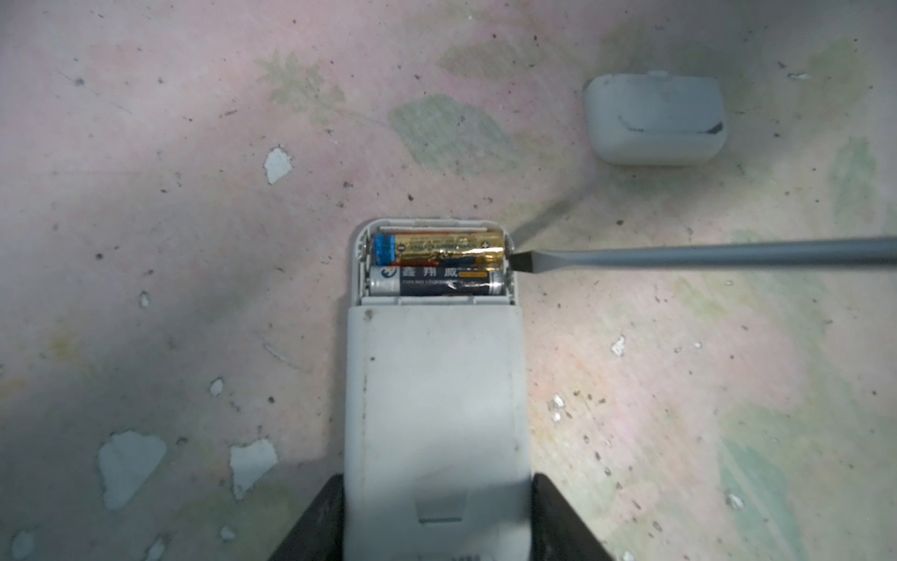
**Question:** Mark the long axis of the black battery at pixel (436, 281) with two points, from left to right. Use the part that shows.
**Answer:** (368, 281) and (504, 282)

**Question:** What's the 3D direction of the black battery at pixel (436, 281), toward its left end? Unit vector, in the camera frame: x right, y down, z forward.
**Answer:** x=-1.00, y=-0.01, z=-0.10

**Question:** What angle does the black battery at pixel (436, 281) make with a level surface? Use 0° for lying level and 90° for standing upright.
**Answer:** 2 degrees

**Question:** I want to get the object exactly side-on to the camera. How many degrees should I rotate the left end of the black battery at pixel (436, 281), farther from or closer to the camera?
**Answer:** turn it 4 degrees farther from the camera

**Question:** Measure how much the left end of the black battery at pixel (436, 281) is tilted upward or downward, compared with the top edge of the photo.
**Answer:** 0 degrees

